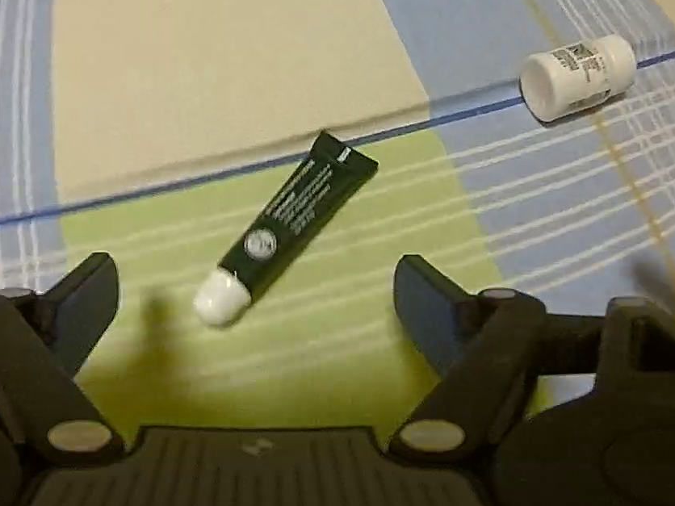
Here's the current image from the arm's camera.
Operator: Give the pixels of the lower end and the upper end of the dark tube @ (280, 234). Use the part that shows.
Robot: (202, 321) and (356, 145)
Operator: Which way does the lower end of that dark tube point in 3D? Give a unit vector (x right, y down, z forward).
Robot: x=-0.56, y=0.71, z=-0.42
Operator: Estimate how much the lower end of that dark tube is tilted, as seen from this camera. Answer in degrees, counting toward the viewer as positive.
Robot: 24
